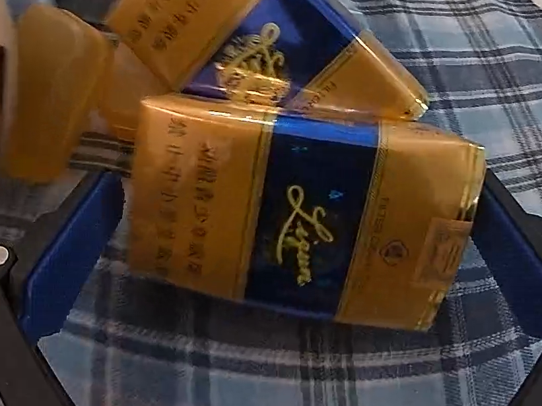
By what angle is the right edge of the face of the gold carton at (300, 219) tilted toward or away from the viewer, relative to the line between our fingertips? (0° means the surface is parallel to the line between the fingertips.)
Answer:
toward by 6 degrees
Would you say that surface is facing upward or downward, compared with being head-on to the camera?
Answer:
down
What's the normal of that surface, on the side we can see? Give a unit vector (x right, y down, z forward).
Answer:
x=-0.15, y=0.33, z=-0.93
